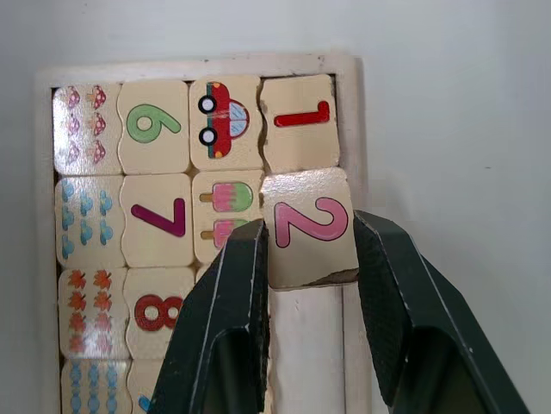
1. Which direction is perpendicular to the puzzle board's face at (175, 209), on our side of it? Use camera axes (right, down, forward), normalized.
x=-0.02, y=0.04, z=-1.00
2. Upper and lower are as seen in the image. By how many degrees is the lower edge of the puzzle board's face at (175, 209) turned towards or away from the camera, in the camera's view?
3° away
